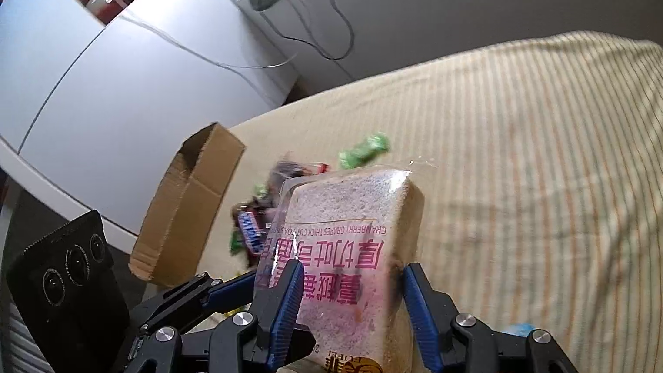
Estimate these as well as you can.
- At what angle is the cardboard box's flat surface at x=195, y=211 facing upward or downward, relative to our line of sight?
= 0°
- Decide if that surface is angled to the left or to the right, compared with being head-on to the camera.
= to the right
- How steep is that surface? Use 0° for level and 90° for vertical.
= 84°
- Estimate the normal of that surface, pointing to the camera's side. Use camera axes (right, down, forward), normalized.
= [0.85, -0.06, -0.52]
